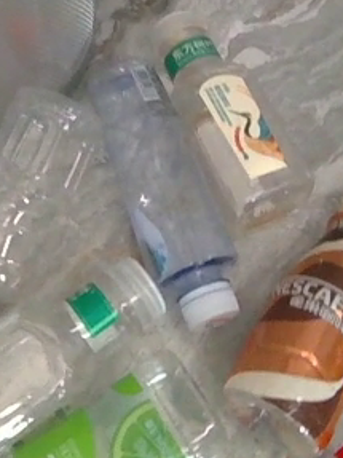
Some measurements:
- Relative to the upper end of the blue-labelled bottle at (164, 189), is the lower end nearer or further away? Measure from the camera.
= nearer
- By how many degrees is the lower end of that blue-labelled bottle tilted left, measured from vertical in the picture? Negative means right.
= -21
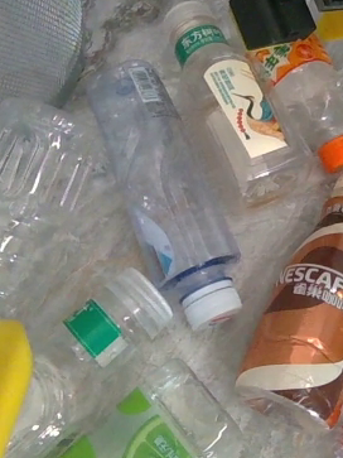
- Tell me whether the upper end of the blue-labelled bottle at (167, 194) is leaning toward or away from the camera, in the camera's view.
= away from the camera
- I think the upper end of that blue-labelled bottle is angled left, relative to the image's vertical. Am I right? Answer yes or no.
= yes
